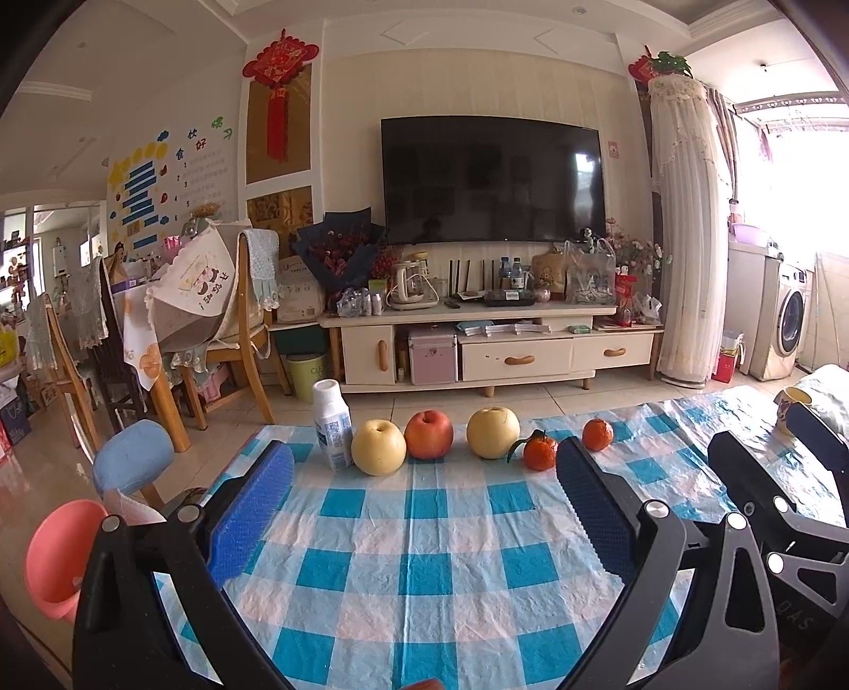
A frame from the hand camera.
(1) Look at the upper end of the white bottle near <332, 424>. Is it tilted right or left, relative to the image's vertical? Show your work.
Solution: Ends: upper <324, 379>; lower <341, 469>
Result: left
